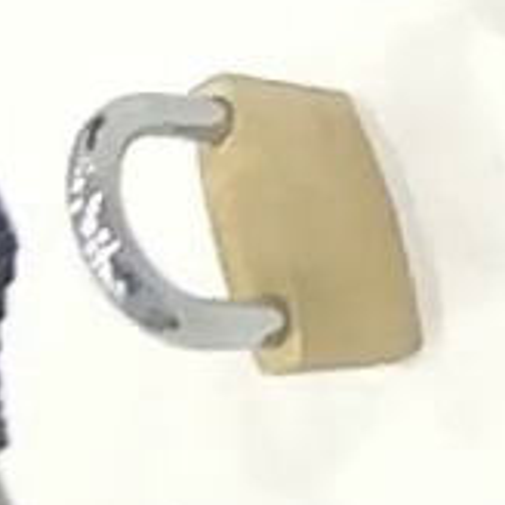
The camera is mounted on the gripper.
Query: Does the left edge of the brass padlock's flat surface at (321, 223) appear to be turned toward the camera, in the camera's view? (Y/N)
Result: Y
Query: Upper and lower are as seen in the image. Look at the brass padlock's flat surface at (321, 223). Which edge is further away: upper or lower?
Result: upper
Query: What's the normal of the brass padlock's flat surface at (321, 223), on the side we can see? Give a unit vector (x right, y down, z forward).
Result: x=0.71, y=-0.34, z=-0.62
